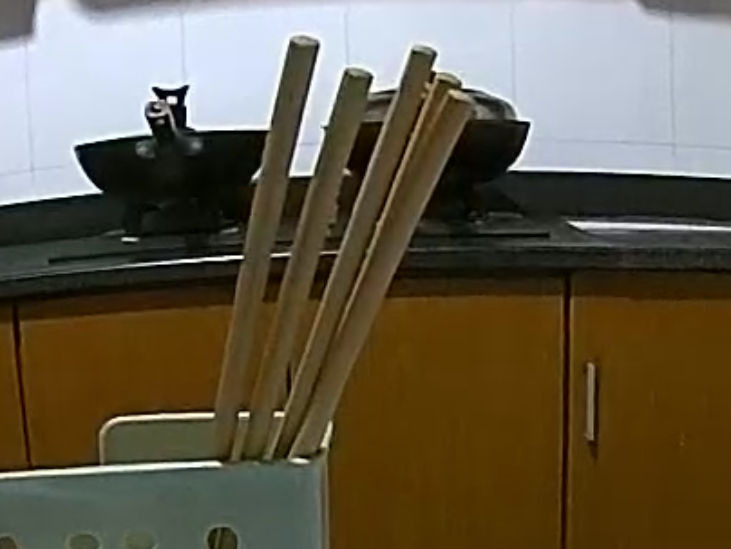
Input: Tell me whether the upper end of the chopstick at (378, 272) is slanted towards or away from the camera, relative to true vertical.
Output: towards
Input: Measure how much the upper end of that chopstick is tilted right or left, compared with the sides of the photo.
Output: 23° right
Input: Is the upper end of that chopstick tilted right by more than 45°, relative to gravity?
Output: no
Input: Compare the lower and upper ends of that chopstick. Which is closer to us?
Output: upper
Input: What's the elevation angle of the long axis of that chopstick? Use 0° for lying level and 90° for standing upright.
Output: 60°
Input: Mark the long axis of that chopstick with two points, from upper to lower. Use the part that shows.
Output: (460, 86) and (299, 461)
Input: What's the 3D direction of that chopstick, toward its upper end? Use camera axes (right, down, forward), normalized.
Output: (0.35, -0.85, -0.40)
